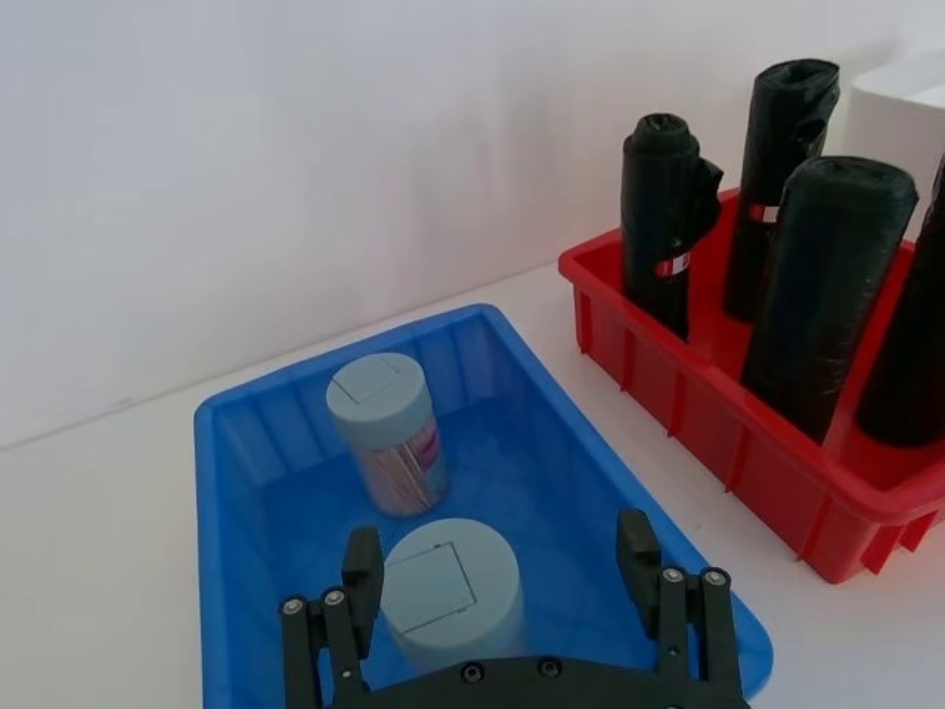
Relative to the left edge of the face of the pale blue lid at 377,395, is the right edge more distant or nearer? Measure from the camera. nearer
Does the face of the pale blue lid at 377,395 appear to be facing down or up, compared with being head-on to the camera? up
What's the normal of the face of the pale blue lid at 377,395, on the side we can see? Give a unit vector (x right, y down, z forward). [-0.10, -0.75, -0.66]
